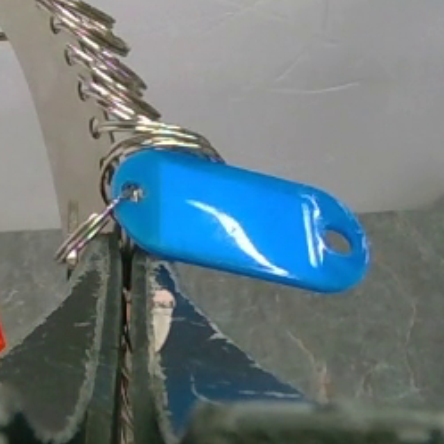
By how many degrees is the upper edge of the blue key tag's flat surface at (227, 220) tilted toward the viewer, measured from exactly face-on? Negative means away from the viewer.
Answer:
-9
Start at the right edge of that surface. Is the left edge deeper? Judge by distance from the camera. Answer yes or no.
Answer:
No.
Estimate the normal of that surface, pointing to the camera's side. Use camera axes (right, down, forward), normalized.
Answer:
x=0.15, y=-0.16, z=-0.98
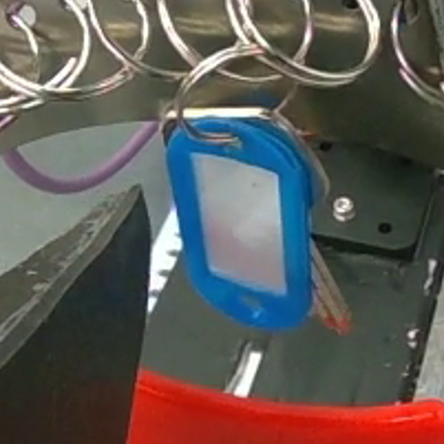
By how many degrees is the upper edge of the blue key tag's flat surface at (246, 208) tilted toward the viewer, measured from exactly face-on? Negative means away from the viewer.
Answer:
45
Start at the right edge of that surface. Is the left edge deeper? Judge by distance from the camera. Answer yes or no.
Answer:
Yes.
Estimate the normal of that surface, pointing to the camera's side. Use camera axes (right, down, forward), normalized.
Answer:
x=-0.39, y=0.66, z=-0.64
